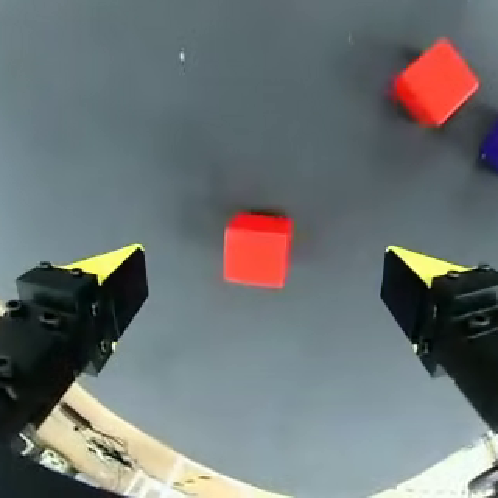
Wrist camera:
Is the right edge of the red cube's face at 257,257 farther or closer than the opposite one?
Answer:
closer
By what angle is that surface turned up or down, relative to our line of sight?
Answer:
23° down
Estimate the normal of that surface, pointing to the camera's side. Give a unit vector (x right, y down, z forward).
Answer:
(-0.19, 0.36, -0.91)
